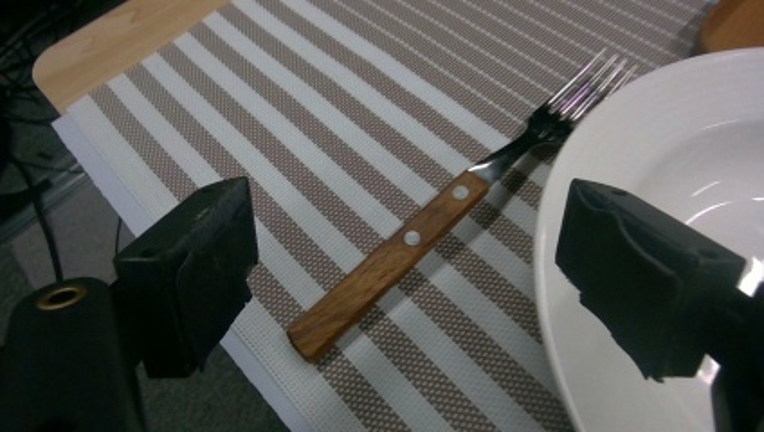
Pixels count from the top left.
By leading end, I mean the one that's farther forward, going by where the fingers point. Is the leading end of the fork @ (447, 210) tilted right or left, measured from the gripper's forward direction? Right.
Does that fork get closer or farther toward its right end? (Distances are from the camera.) Farther.
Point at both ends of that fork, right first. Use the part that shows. (622, 54) and (294, 346)
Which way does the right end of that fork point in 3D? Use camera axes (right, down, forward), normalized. (0.74, -0.62, 0.28)
